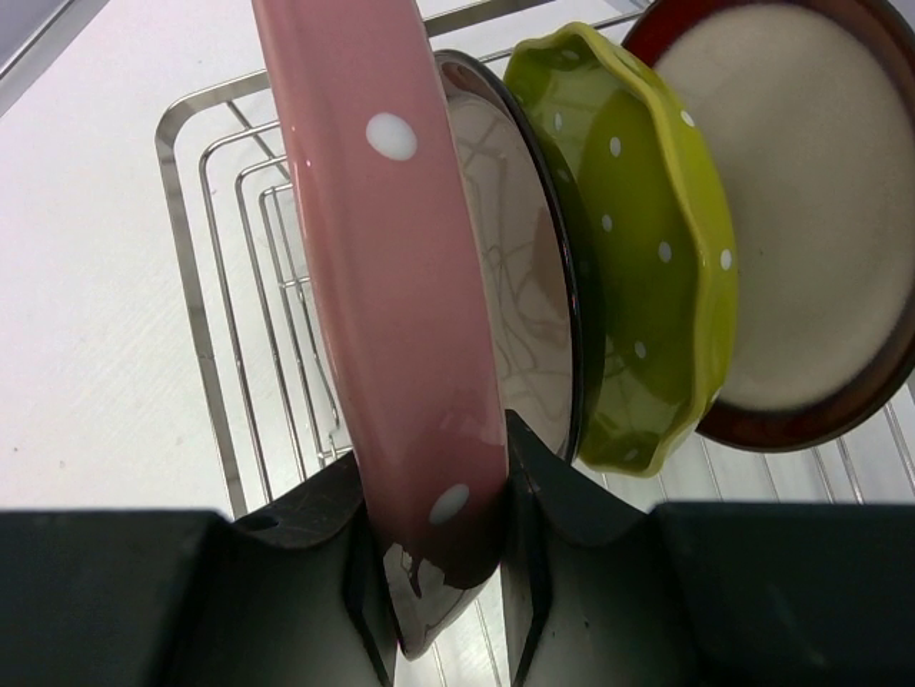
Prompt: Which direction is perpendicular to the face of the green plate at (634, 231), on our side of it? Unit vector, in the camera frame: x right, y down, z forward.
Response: (-0.95, 0.20, -0.24)

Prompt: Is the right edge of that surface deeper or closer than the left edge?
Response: closer

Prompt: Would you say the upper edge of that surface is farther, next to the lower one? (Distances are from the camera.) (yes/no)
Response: no

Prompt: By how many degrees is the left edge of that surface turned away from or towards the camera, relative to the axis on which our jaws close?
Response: 71° away

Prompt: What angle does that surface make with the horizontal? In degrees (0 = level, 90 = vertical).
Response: 72°

